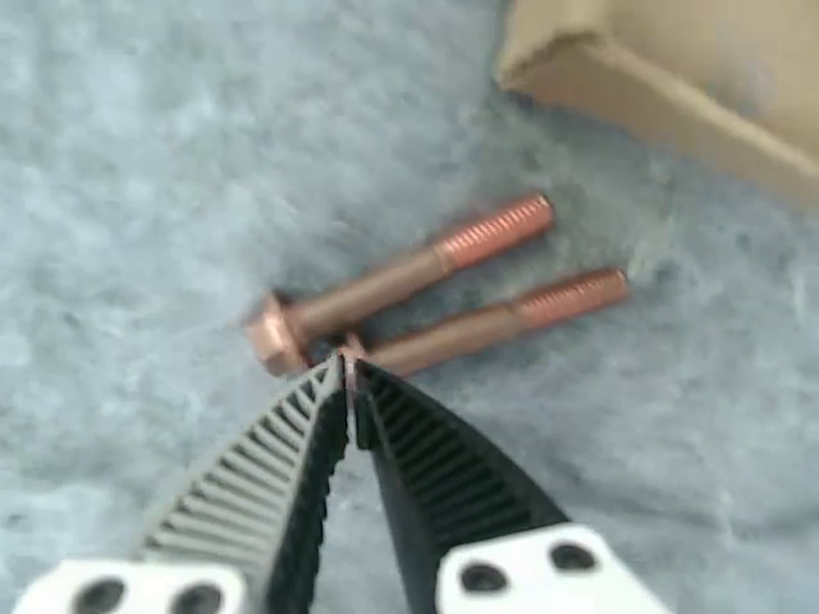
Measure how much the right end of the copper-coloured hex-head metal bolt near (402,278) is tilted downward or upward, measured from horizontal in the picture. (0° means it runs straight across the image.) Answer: 26° upward
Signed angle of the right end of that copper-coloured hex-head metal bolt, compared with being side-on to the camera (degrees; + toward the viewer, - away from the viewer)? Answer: -2
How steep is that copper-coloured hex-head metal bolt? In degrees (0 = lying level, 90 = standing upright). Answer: 2°
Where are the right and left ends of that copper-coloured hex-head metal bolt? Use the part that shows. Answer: (550,204) and (255,350)
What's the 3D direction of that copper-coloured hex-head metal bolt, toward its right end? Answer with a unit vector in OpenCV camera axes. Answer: x=0.90, y=-0.44, z=0.02
